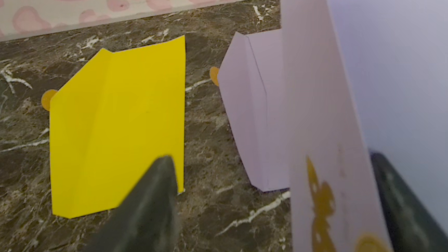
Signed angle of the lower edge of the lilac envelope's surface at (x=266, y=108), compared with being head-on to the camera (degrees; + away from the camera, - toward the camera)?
-38

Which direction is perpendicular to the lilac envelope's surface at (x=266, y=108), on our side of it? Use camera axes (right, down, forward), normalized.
x=-0.14, y=-0.58, z=-0.80

